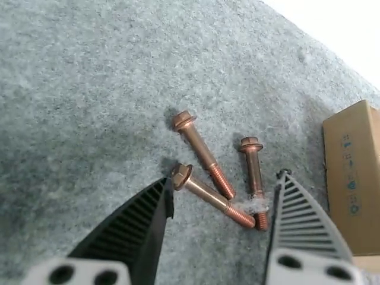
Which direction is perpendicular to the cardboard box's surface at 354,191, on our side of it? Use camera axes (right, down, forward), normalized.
[-0.89, -0.30, -0.35]
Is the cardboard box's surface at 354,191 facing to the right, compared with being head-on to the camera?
No.
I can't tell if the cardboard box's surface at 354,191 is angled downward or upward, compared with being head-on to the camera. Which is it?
Up.
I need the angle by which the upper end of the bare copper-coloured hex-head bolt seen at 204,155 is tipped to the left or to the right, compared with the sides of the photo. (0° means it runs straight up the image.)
Left by 33 deg.
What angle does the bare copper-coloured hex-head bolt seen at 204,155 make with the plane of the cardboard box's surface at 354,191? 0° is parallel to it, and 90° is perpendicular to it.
45 deg.
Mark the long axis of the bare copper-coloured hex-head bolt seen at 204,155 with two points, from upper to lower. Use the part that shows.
178,114 and 232,198
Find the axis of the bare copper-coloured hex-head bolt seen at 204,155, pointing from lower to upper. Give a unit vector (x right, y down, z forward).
[-0.54, -0.84, 0.05]
